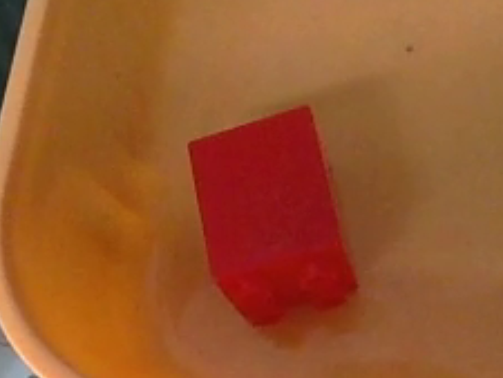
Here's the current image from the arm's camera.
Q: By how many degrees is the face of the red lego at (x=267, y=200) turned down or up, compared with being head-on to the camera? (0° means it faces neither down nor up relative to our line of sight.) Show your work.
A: Normal (right, down, forward): x=-0.21, y=-0.42, z=-0.88
Result: 24° up.
